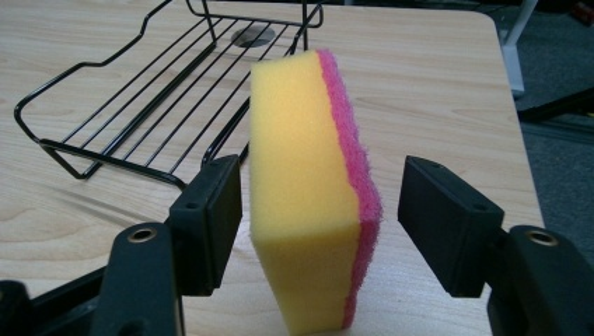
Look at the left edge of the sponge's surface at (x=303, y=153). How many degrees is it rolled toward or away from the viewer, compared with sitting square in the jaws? 10 degrees away from the viewer.
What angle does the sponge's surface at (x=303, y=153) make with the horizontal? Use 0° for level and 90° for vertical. 5 degrees.
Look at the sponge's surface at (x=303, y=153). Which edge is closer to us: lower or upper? The lower edge.
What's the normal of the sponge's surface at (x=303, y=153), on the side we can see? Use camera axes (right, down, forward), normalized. (-0.17, -0.60, -0.78)
